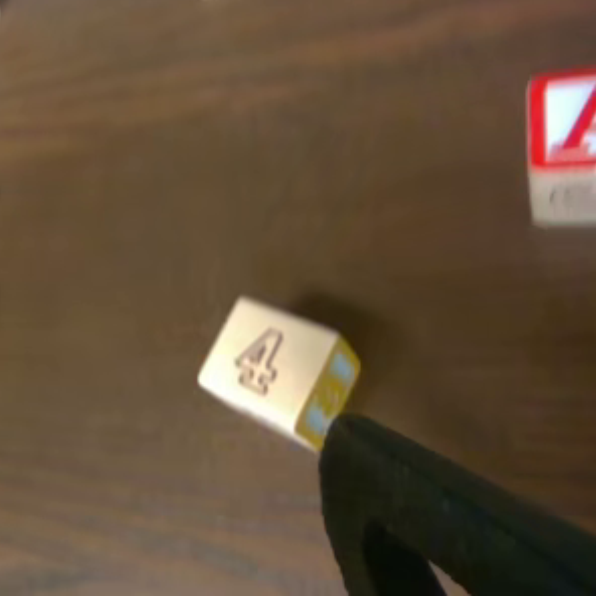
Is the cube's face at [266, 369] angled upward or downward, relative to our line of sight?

Up

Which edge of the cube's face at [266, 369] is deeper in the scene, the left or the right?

Left

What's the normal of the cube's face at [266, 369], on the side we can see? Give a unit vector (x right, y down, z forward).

[-0.22, -0.32, -0.92]

